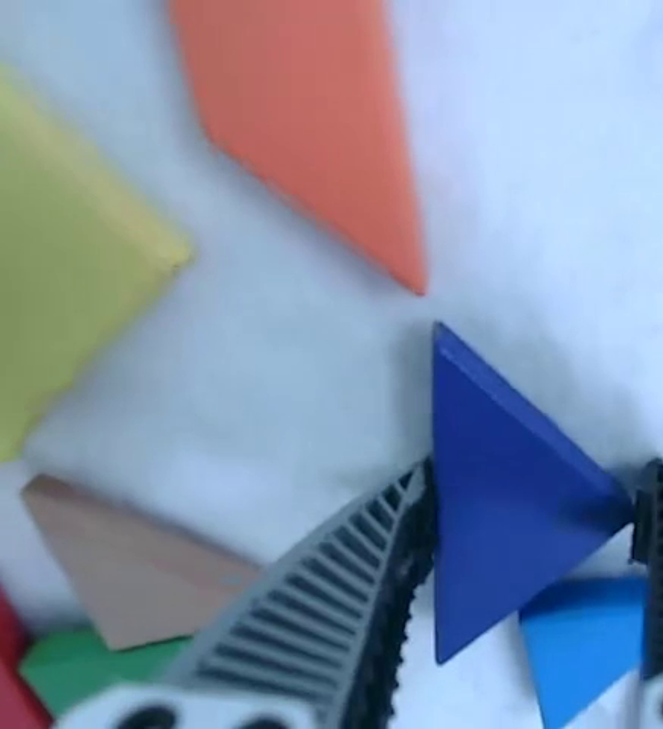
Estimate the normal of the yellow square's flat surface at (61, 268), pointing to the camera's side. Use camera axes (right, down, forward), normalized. (-0.23, 0.40, -0.89)
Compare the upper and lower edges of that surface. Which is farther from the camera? lower
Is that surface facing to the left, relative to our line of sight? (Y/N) Y
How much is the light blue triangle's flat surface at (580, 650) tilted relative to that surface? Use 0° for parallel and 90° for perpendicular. 3°
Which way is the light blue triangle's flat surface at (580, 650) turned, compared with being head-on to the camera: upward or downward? down
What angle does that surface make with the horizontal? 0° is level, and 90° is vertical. 1°
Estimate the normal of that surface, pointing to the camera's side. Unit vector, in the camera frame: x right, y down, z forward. (-0.19, 0.40, -0.90)
